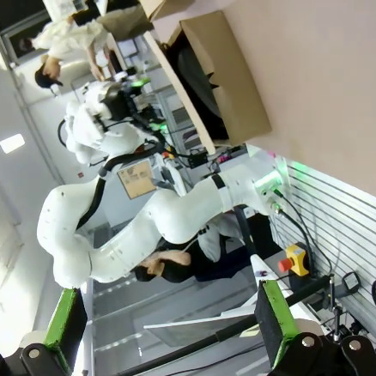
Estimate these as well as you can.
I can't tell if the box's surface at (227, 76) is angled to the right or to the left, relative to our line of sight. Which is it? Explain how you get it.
Normal (right, down, forward): x=0.23, y=0.17, z=-0.96
Result: right
